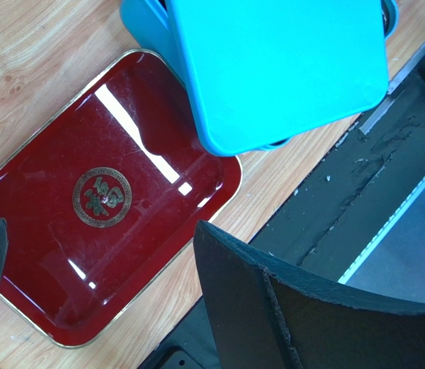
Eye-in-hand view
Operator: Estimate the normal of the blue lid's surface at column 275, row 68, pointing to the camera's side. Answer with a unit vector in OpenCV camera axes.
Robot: x=0.47, y=0.09, z=-0.88
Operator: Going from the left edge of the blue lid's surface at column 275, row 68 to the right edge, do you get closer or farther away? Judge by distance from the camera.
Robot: Farther away
